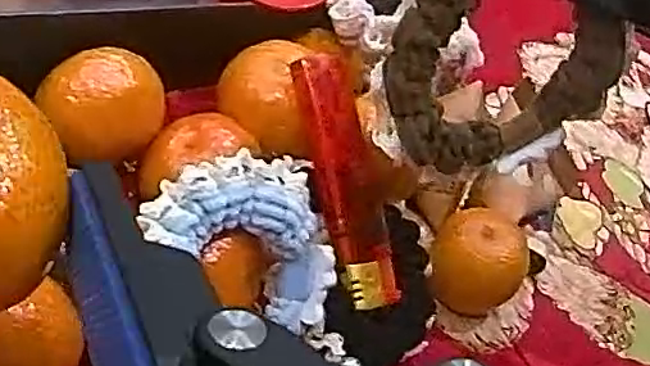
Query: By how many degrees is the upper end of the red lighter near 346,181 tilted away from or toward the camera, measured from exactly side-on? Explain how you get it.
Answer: Ends: upper 313,53; lower 372,310
Axis, lower to upper (right, down, forward): [-0.25, -0.96, 0.13]
Result: 7 degrees away.
